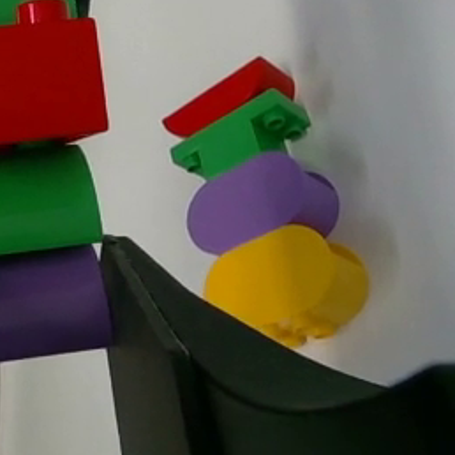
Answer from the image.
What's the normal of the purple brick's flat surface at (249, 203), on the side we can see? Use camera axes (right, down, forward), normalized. (-0.55, -0.23, -0.80)
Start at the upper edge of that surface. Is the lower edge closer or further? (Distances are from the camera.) Closer
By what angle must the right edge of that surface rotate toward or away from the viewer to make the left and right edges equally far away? Turn it away from the viewer by 33°
